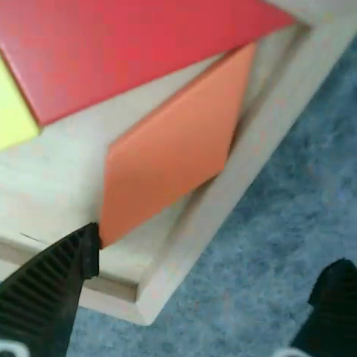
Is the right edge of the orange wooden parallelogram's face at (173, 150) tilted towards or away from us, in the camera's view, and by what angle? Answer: away from us by 8°
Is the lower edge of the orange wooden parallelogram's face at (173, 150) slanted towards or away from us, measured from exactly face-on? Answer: away from us
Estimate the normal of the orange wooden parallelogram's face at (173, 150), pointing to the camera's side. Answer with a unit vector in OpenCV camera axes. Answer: [0.13, 0.47, -0.88]
